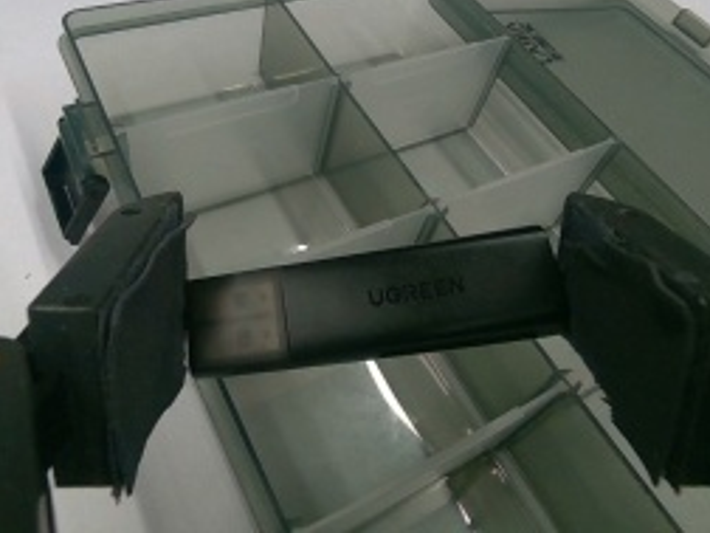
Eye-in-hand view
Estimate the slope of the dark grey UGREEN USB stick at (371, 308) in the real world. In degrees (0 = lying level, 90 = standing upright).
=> 13°.
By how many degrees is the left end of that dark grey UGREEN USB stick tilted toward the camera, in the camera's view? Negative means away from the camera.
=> 4
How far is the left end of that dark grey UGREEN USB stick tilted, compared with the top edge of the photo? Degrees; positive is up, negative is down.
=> -10
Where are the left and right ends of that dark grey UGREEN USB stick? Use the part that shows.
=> (187, 339) and (559, 275)
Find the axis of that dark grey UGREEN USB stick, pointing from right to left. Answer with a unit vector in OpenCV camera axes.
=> [-0.98, 0.17, -0.06]
